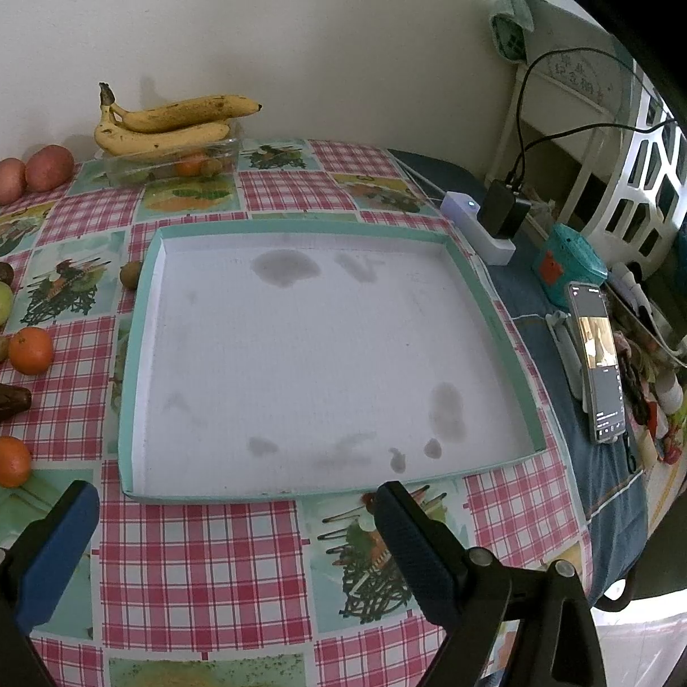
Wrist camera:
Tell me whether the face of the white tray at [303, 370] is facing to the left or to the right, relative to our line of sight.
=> Right.
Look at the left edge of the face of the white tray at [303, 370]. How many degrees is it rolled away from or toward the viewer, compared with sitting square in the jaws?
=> Away by 2°.
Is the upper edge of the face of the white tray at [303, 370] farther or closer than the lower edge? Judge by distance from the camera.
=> Farther.
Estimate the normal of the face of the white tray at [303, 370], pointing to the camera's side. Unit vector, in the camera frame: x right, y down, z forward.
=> (0.24, -0.58, -0.78)
